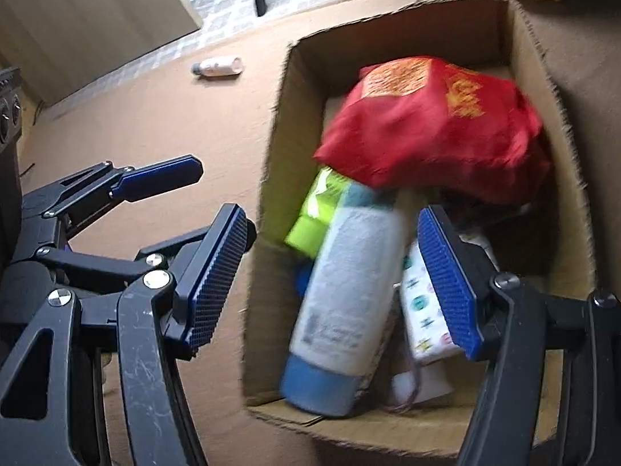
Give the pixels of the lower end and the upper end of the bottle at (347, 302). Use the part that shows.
(312, 412) and (378, 188)

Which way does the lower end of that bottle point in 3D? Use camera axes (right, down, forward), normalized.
(-0.28, 0.96, -0.05)

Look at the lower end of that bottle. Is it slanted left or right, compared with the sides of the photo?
Left

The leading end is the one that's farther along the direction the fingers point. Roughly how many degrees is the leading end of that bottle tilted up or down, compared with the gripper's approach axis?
53° up

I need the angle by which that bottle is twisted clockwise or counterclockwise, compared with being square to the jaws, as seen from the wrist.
19° clockwise

